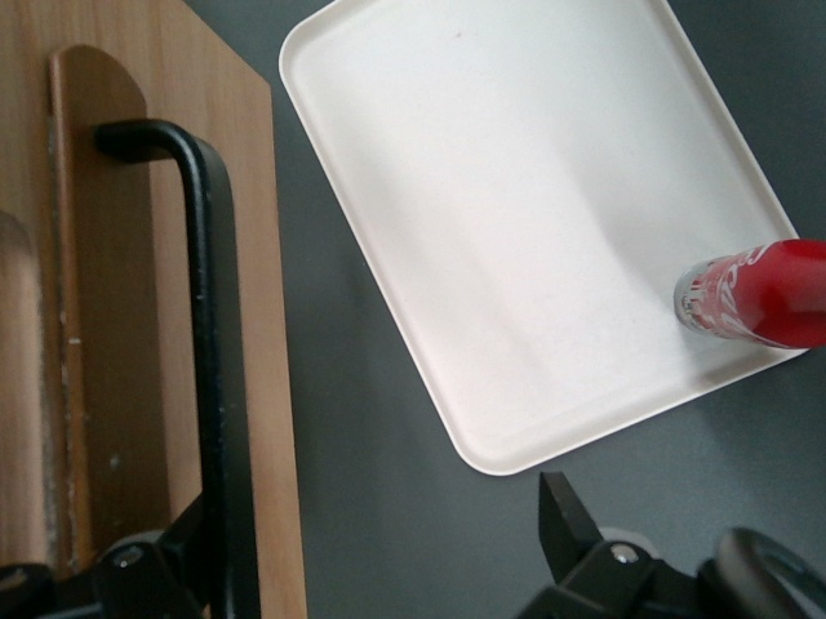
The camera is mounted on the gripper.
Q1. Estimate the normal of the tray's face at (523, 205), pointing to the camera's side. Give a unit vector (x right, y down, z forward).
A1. [-0.21, 0.01, -0.98]

